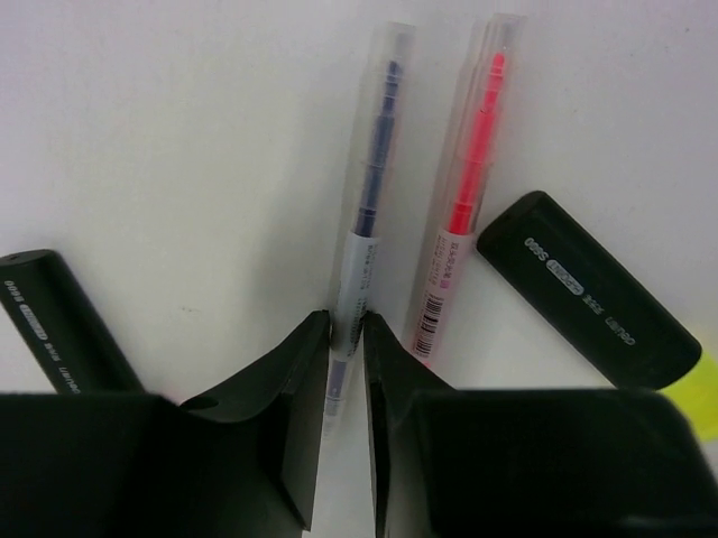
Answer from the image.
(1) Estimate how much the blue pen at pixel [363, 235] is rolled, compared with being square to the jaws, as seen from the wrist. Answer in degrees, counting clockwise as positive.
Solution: 11
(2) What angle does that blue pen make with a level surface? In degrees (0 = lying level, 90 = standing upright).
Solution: 5 degrees
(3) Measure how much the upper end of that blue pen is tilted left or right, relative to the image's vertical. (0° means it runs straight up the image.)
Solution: right by 10 degrees
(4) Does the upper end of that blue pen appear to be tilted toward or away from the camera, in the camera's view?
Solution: toward
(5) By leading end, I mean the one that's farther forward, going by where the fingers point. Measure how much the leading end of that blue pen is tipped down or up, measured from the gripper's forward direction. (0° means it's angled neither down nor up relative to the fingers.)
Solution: up by 67 degrees
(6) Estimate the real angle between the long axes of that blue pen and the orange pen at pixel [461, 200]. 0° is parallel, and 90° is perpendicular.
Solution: 2 degrees
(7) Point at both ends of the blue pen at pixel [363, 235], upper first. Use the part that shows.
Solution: [402, 24] and [328, 432]
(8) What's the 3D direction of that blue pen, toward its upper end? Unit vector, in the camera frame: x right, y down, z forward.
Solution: (0.16, -0.88, -0.44)
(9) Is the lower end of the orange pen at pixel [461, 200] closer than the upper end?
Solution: no
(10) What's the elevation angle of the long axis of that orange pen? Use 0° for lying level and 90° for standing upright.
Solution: 6 degrees
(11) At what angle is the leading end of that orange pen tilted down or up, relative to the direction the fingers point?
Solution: up by 65 degrees
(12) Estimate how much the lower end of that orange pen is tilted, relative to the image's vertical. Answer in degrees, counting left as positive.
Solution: 14
